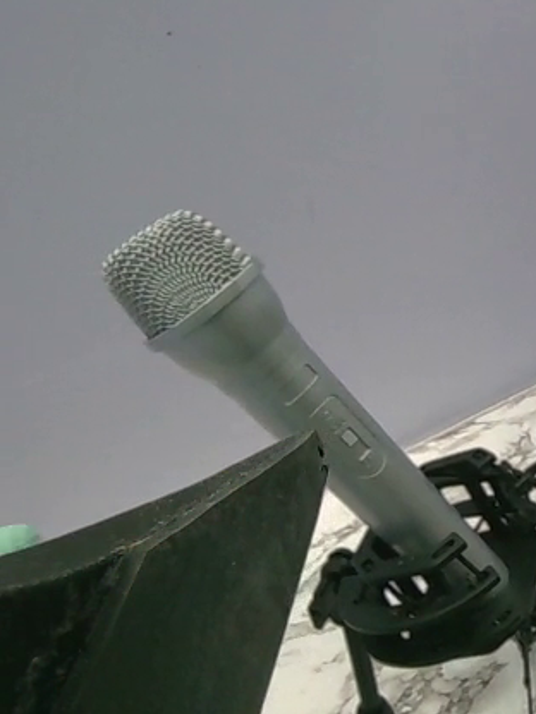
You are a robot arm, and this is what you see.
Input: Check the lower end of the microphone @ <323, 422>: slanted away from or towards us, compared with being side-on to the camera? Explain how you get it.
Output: Ends: lower <491, 590>; upper <136, 234>
Axis, upper to lower (right, down, forward): x=0.66, y=0.72, z=0.20
Result: away
